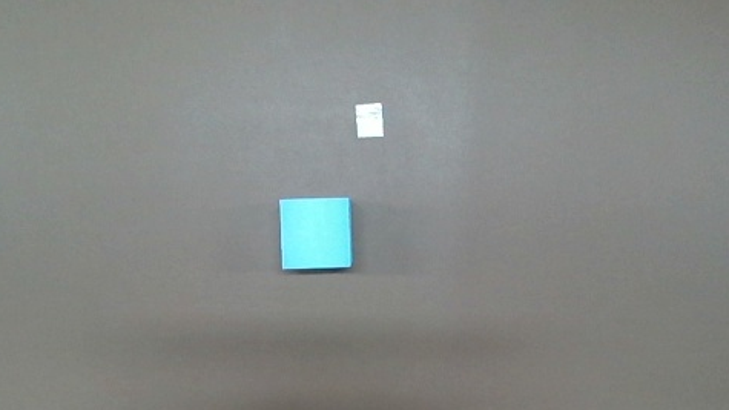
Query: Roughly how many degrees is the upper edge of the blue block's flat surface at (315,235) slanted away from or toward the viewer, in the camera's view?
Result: Toward by 4°
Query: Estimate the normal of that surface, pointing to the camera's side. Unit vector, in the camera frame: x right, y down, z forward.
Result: (0.01, 0.02, -1.00)
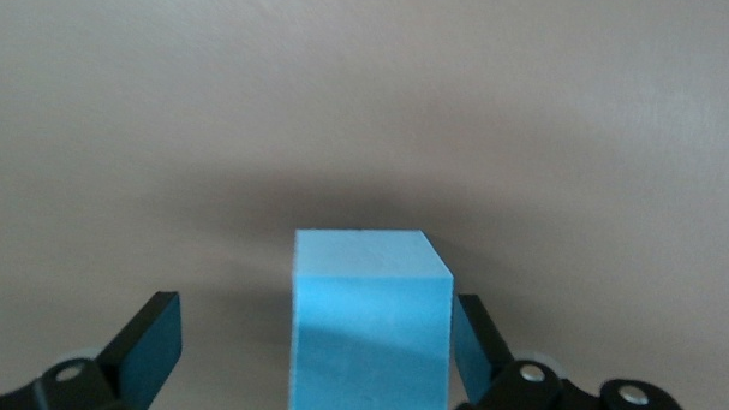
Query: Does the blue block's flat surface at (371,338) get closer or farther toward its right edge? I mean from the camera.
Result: Farther
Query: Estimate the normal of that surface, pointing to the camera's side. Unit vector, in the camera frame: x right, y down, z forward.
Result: (0.14, 0.20, -0.97)
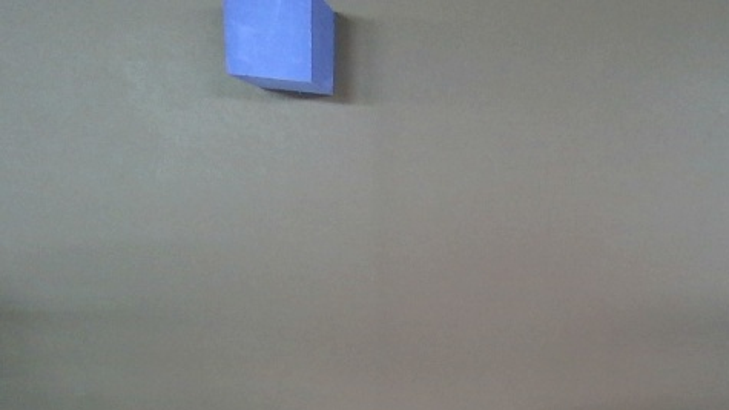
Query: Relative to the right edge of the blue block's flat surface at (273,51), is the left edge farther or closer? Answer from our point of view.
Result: Farther
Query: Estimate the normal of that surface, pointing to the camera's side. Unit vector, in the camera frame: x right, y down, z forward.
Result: (-0.19, 0.05, -0.98)
